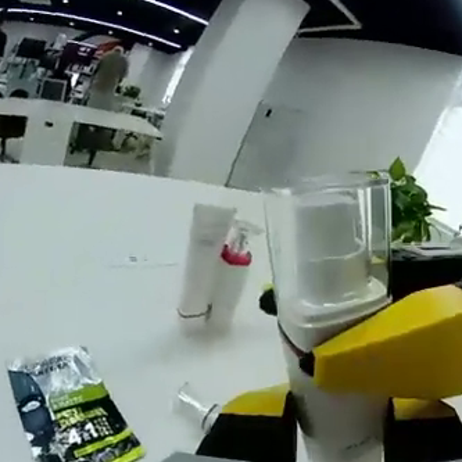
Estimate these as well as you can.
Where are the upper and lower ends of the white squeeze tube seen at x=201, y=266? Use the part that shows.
x=215, y=203 and x=192, y=329
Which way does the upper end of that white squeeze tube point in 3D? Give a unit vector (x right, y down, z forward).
[0.23, -0.92, -0.31]
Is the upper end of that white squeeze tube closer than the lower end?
Yes
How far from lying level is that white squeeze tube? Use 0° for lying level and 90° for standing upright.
86°
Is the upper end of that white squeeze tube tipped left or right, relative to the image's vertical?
Right
